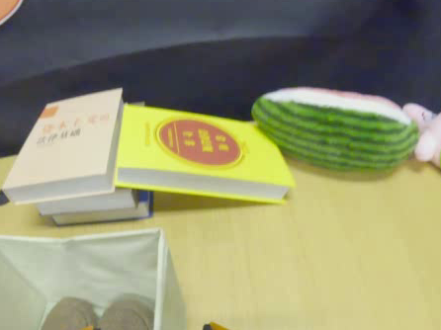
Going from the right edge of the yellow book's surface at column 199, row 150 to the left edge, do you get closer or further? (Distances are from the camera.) Closer.
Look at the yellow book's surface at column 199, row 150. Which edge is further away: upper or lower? The upper edge.
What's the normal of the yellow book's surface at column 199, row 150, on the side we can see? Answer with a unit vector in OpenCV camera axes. [0.31, -0.75, -0.59]
